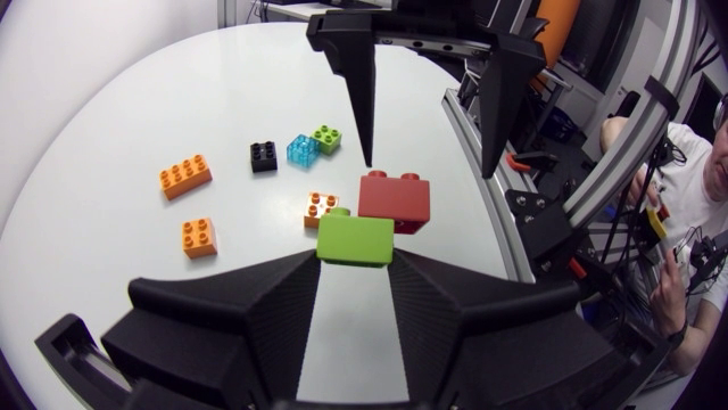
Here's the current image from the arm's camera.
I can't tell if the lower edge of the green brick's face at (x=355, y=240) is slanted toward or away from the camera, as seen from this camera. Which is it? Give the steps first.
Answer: Normal (right, down, forward): [0.05, -0.28, -0.96]
Result: Toward the camera.
